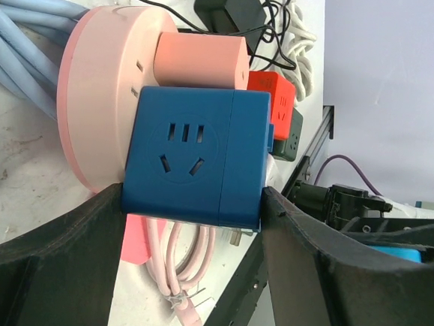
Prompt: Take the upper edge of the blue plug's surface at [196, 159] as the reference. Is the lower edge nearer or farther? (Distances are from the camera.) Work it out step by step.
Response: Normal (right, down, forward): (-0.08, -0.14, -0.99)
Result: Nearer.

